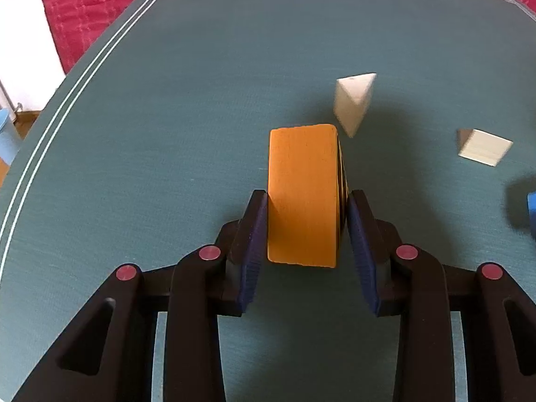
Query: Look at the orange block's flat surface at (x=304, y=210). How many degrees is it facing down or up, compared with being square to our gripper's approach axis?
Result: 30 deg up
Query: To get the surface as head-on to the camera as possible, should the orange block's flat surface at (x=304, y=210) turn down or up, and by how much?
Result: Turn it 2 deg up
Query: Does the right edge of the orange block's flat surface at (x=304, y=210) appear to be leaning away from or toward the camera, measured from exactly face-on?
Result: Toward
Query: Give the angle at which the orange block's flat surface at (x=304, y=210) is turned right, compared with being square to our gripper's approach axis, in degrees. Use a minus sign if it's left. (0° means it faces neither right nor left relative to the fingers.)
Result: -22
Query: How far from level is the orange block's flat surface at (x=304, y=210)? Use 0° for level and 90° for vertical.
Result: 36 deg
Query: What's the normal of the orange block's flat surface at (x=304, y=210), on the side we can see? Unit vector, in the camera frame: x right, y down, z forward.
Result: x=-0.46, y=0.00, z=-0.89
